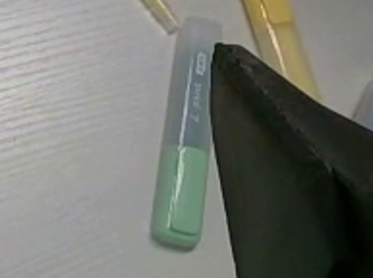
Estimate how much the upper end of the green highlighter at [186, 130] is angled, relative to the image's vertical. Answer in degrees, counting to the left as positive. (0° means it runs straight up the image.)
-5
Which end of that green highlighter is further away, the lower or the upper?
Upper
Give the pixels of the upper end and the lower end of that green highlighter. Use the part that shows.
[196, 17] and [175, 247]
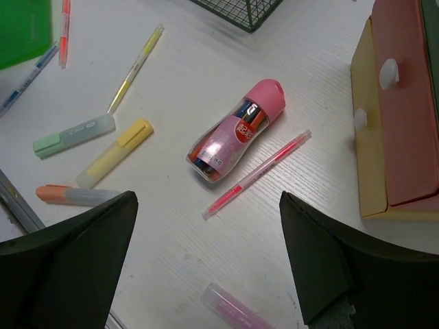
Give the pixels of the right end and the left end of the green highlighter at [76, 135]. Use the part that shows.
[114, 120] and [33, 152]
